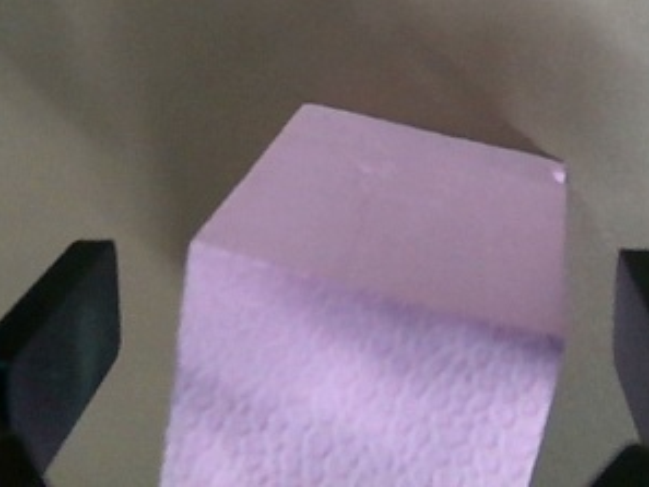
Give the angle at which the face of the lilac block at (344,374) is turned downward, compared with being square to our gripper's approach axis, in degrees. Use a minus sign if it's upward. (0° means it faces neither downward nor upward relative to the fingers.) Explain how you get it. Normal (right, down, forward): x=-0.26, y=0.42, z=-0.87
Fingers: x=0.11, y=-0.39, z=0.92
Result: 3
